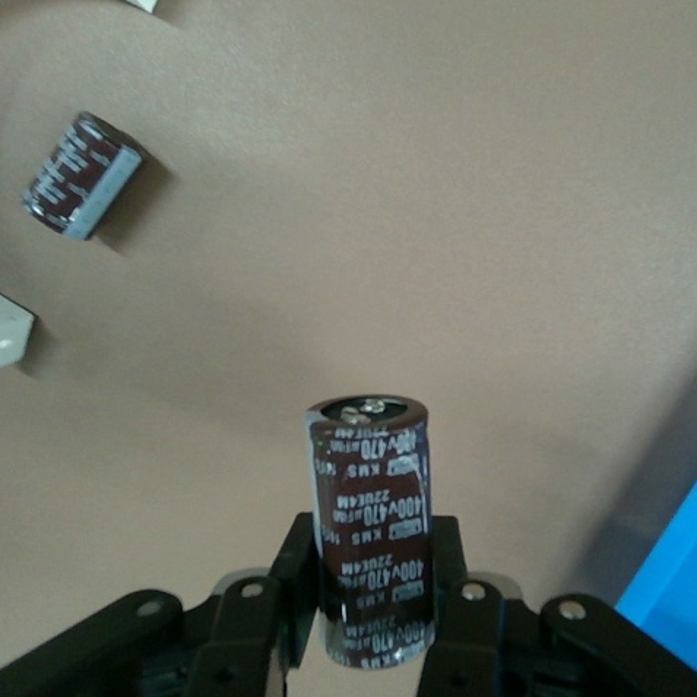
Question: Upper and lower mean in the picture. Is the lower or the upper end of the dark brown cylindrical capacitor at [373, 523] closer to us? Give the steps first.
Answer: Ends: lower [385, 667]; upper [363, 396]
Axis, upper to lower (right, down, forward): (0.08, 0.99, 0.09)
Result: upper

